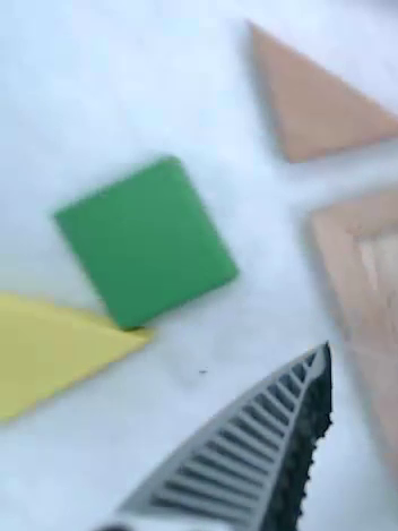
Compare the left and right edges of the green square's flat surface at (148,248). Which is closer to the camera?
right
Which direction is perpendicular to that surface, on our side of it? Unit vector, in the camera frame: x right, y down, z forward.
[-0.30, 0.22, -0.93]
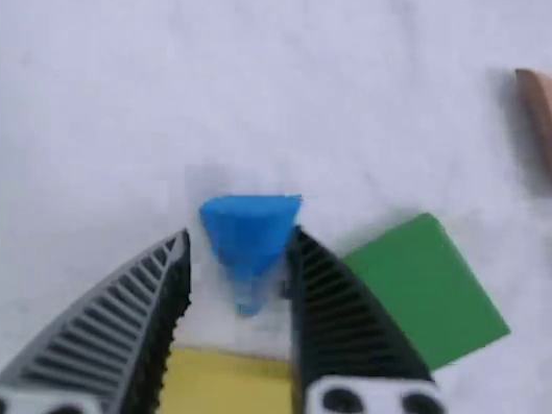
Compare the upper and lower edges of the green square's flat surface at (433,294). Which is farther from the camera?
lower
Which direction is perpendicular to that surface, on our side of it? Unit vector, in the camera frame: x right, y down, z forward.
[-0.02, 0.26, -0.97]
